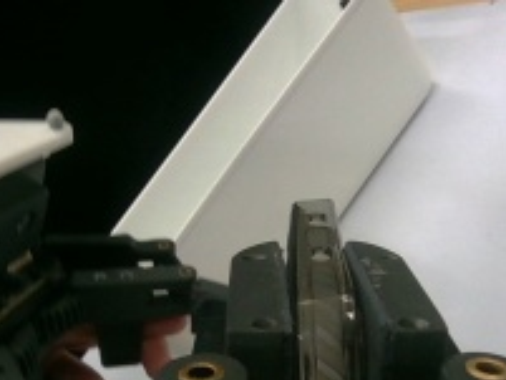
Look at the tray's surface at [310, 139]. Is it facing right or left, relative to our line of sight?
right
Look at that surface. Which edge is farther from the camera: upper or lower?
lower
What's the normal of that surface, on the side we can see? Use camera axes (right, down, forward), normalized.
x=0.52, y=0.21, z=-0.83
